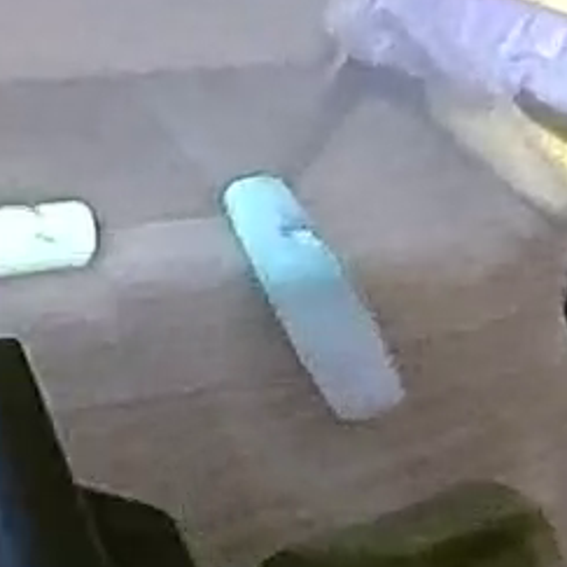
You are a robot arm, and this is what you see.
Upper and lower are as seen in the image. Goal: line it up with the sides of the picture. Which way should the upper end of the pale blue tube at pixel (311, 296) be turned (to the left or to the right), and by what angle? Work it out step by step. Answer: Ends: upper (240, 176); lower (380, 418)
Result: Turn it 30 deg right
